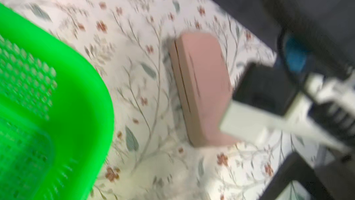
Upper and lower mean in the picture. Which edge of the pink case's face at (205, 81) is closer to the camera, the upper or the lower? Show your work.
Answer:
Normal (right, down, forward): (0.51, -0.48, -0.72)
Result: Lower.
